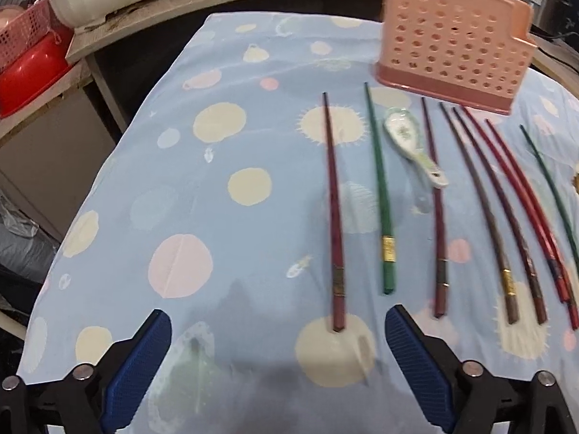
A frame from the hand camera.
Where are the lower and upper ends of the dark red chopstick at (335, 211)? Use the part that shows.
(338, 331) and (324, 92)
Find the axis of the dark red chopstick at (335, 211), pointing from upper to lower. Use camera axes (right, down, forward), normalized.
(-0.04, 0.83, -0.56)
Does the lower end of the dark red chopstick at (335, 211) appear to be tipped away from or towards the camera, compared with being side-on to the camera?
towards
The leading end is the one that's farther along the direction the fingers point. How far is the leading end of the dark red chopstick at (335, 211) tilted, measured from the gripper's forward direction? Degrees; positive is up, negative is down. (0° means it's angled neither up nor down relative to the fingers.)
43
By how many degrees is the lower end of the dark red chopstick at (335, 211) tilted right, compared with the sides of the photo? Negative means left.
3
